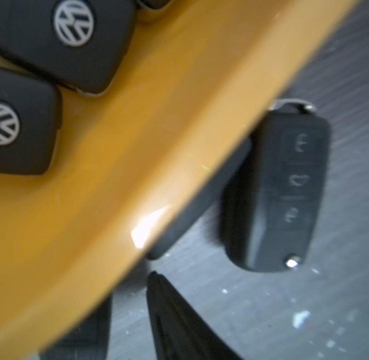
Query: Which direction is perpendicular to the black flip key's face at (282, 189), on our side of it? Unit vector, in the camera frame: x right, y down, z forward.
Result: x=0.51, y=0.19, z=-0.84
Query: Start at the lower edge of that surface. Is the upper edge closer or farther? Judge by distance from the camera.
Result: closer
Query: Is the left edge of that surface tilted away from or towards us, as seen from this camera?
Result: towards
